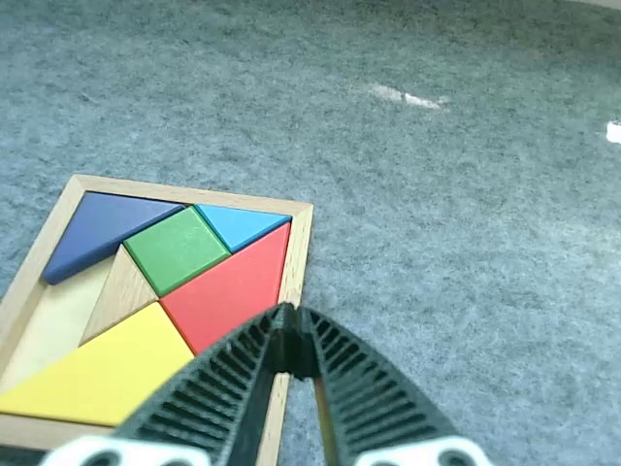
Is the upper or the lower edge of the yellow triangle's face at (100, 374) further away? the upper edge
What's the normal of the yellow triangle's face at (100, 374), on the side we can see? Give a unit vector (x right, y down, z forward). x=0.05, y=-0.56, z=-0.83
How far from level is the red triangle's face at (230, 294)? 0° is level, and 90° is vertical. 1 deg
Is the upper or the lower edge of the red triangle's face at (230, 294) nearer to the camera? the lower edge
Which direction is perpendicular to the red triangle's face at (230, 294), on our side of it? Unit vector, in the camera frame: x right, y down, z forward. x=0.06, y=-0.56, z=-0.83
